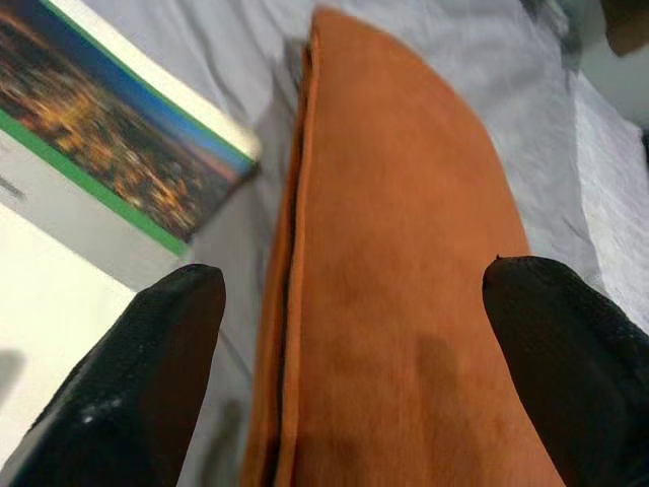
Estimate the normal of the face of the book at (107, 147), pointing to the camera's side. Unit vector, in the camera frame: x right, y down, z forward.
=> x=0.55, y=-0.30, z=-0.78
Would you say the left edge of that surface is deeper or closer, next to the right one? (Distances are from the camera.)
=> Closer
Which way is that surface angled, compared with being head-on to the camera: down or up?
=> Up
